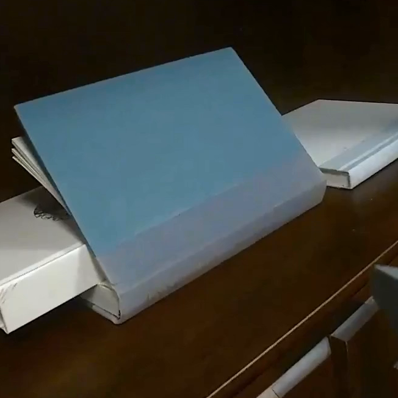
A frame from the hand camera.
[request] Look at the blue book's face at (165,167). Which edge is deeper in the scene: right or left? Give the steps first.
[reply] Normal (right, down, forward): x=0.45, y=-0.44, z=-0.78
Result: the right edge
